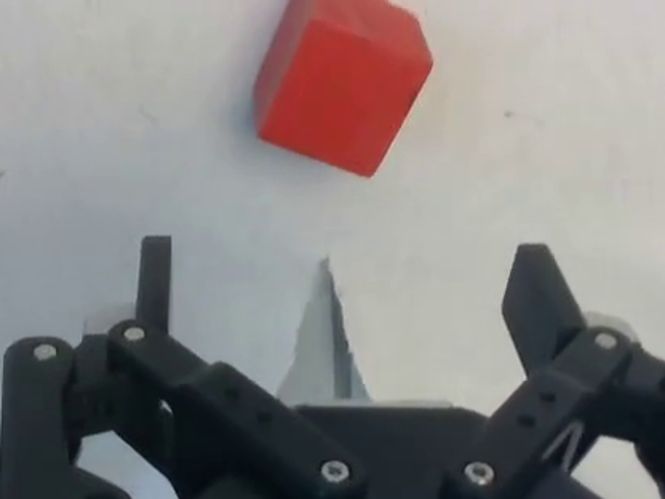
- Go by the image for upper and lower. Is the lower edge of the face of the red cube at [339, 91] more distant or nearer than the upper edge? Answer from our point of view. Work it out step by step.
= Normal (right, down, forward): x=0.09, y=0.58, z=-0.81
Result: more distant
